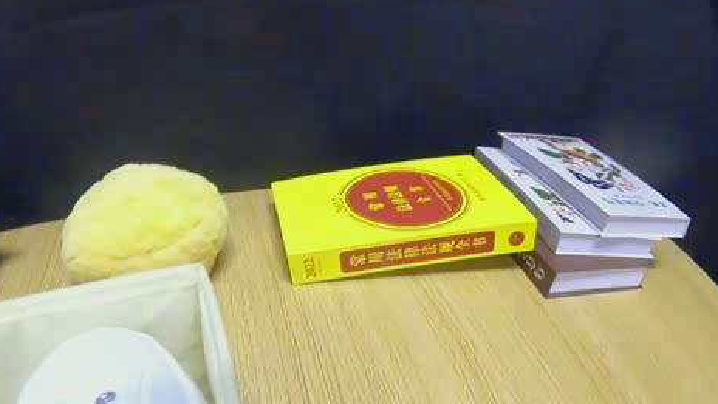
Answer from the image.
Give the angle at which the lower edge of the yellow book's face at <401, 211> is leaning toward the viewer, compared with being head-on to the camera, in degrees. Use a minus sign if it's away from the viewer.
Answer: 57
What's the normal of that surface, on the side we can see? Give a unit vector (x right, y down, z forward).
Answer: (-0.10, -0.85, -0.52)
